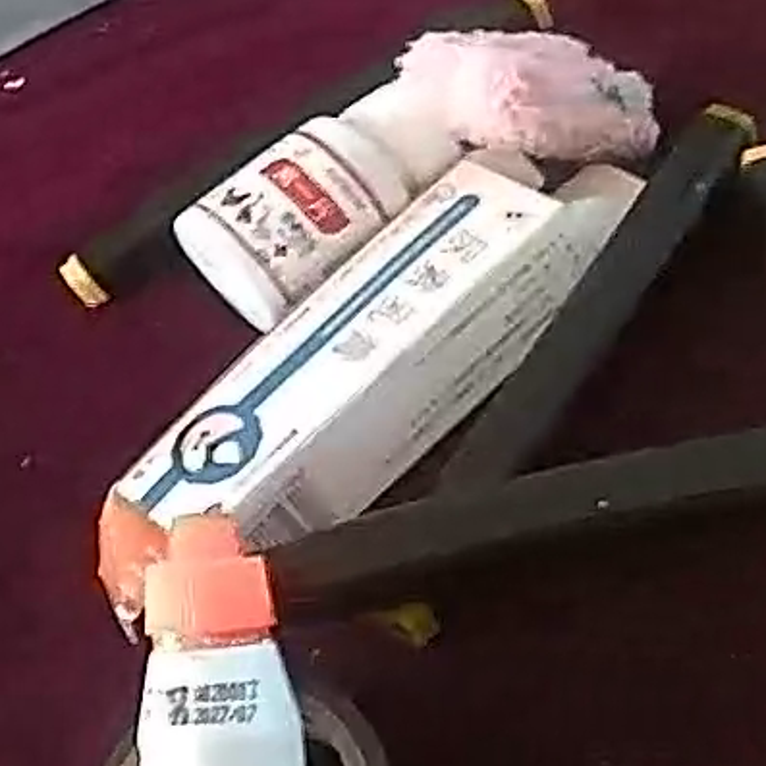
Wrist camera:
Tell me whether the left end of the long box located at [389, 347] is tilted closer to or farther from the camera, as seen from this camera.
Closer.
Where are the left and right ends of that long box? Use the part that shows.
[167, 552] and [618, 156]
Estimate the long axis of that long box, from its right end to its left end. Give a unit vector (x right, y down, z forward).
x=-0.70, y=0.65, z=-0.29
